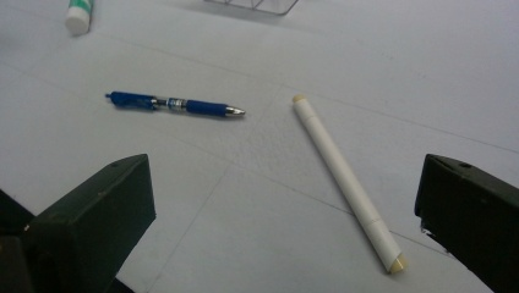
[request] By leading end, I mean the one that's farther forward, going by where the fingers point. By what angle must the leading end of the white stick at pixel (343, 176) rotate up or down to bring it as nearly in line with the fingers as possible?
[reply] Turn it 38° down
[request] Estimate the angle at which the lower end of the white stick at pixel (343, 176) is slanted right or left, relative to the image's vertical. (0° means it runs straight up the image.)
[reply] 31° right
